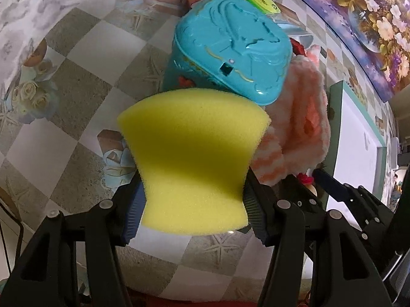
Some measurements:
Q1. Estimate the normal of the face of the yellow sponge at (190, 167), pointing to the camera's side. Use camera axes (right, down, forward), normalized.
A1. [0.06, 0.44, -0.89]

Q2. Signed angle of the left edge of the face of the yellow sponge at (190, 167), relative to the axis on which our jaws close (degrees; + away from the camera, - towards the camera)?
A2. 1

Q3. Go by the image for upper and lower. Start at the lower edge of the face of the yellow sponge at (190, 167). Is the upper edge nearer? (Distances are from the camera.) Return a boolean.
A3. true

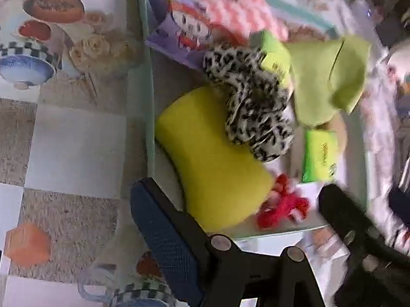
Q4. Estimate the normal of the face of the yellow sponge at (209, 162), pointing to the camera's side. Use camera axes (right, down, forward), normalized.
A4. [0.42, -0.15, -0.90]

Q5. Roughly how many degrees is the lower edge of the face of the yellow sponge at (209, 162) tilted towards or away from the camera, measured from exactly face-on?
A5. towards the camera by 7 degrees

